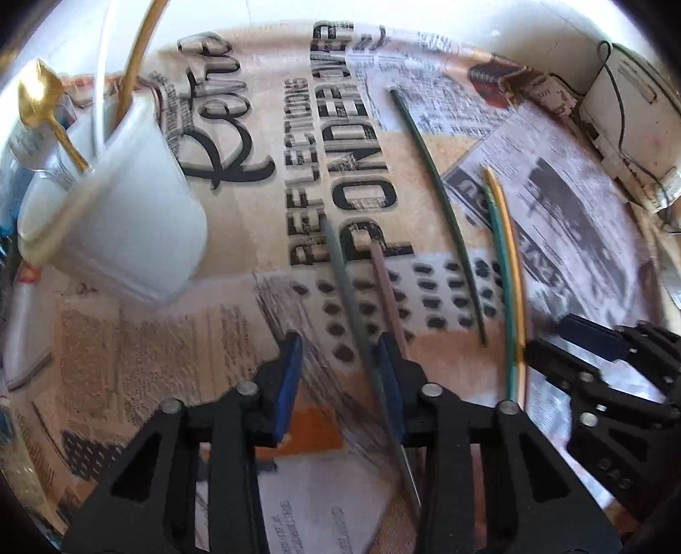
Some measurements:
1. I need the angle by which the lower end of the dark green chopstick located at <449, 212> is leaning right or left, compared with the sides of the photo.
Right by 20 deg.
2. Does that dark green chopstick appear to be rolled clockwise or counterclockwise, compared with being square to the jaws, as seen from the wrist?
Counterclockwise.
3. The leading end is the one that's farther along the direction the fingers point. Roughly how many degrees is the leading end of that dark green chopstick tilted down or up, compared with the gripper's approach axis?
Up by 55 deg.
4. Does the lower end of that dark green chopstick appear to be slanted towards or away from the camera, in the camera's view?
Towards.
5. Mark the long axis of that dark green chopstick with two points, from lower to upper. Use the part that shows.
<485, 345> and <391, 88>
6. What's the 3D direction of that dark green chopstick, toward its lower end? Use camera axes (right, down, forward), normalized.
x=0.13, y=0.94, z=-0.32
